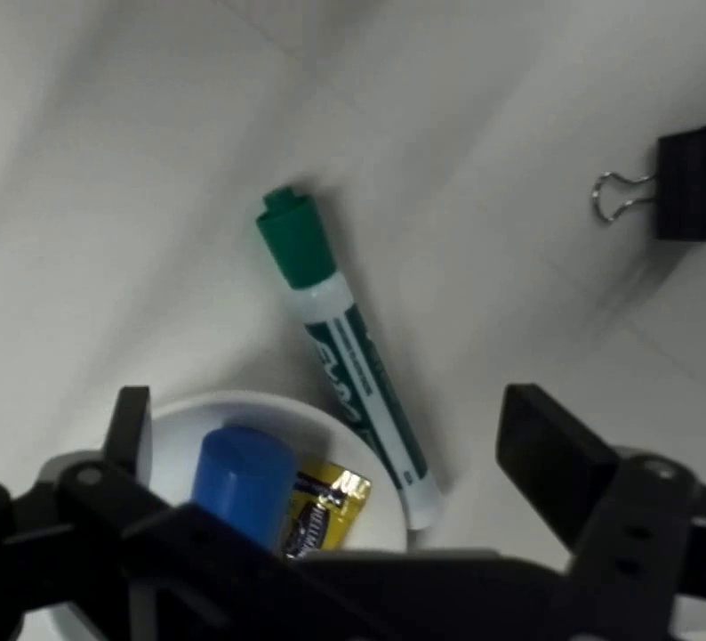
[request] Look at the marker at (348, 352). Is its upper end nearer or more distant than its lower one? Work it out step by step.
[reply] Ends: upper (271, 192); lower (431, 525)
Axis, lower to upper (right, down, forward): [-0.38, -0.83, -0.40]
Result: nearer
